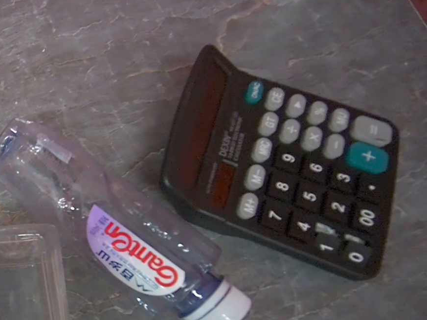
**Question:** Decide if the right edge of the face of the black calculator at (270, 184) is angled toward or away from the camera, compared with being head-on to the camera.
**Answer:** away

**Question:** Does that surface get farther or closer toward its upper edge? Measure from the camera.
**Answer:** farther

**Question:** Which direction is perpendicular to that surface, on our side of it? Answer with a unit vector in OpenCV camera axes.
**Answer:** [0.51, -0.45, -0.73]

